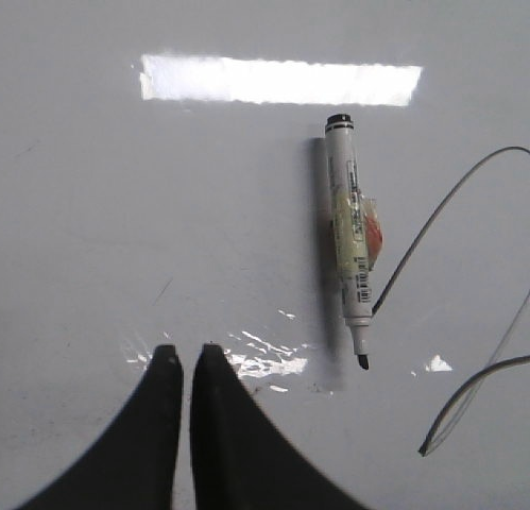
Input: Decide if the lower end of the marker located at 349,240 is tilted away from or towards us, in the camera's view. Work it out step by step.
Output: Ends: lower 362,369; upper 337,114
Axis, upper to lower (right, down, forward): x=0.07, y=0.99, z=-0.12
Result: Towards us
